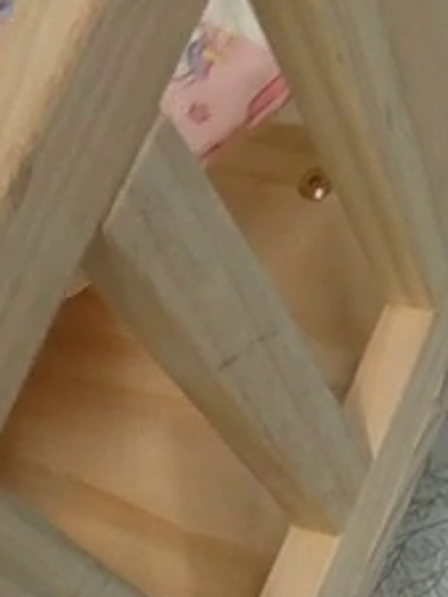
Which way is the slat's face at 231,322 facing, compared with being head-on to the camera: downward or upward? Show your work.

Normal (right, down, forward): (0.84, 0.20, -0.50)
Result: downward

